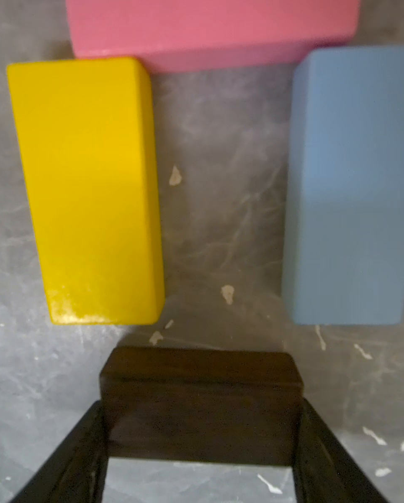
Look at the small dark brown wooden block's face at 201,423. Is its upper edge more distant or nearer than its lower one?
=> nearer
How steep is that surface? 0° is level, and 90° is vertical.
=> 3°
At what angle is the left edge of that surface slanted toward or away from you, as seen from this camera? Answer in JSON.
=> {"direction": "away", "degrees": 1}
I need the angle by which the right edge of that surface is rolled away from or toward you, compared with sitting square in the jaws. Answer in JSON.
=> {"direction": "toward", "degrees": 1}
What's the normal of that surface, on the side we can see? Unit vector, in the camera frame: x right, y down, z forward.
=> (-0.01, 0.20, -0.98)
